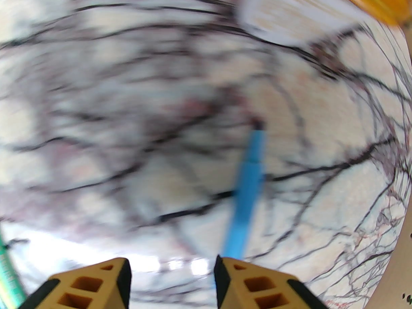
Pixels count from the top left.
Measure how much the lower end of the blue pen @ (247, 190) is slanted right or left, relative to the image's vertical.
11 deg left.
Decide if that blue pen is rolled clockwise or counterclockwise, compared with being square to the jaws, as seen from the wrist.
Clockwise.
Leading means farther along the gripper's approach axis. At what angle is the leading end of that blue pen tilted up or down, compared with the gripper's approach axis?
53 deg up.
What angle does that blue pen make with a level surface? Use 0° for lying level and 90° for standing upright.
10 deg.
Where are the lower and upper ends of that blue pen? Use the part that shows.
(231, 258) and (258, 120)
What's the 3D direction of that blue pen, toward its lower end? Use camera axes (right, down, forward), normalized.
x=-0.19, y=0.97, z=-0.13
